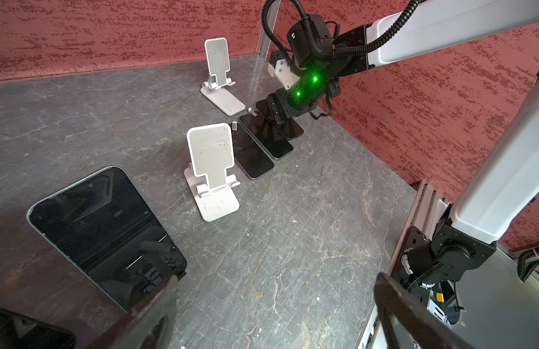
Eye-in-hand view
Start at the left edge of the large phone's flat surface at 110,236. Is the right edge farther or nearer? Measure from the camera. Farther.
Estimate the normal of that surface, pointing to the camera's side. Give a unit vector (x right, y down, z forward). (0.80, 0.03, -0.60)
